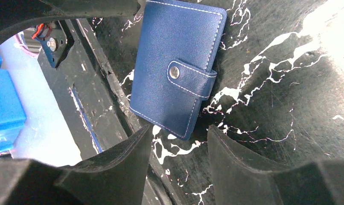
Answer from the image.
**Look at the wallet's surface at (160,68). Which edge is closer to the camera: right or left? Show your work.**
Normal (right, down, forward): [-0.59, 0.15, -0.80]
Result: the right edge

